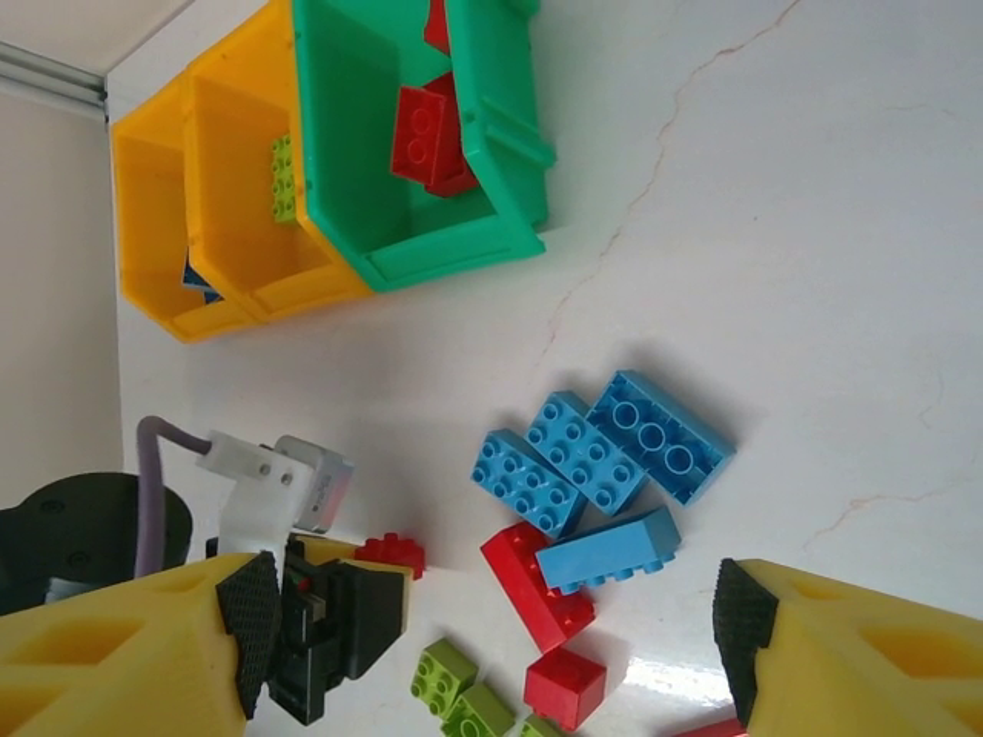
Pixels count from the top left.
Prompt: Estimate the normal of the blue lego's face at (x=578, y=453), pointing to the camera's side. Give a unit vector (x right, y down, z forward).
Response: (-0.60, 0.01, -0.80)

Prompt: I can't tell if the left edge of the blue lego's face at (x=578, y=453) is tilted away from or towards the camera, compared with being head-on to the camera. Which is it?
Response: Away.

